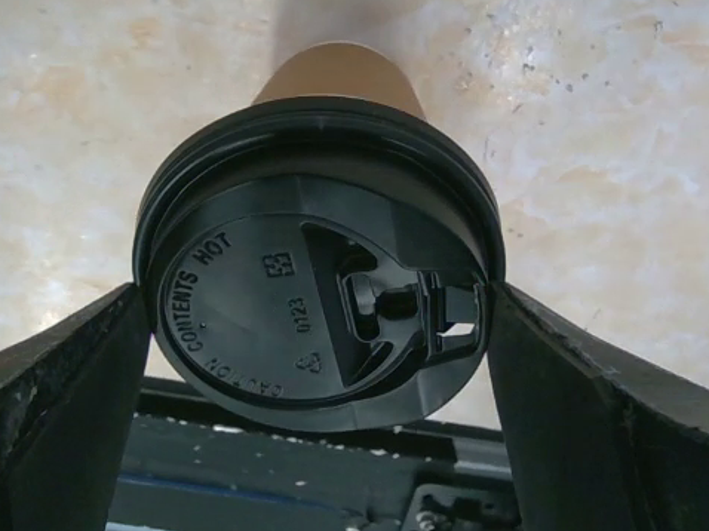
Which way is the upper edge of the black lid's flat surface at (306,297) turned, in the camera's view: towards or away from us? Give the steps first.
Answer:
Normal (right, down, forward): x=-0.05, y=0.53, z=-0.84
Result: towards
